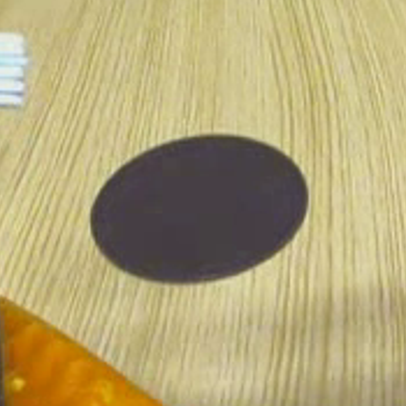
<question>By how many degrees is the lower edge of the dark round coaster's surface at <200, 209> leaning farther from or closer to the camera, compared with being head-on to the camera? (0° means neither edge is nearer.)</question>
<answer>41° closer to the camera</answer>
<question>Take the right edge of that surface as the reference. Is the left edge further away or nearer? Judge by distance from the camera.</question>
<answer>Further away</answer>
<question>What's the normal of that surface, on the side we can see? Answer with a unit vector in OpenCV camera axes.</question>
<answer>[-0.15, -0.66, -0.74]</answer>
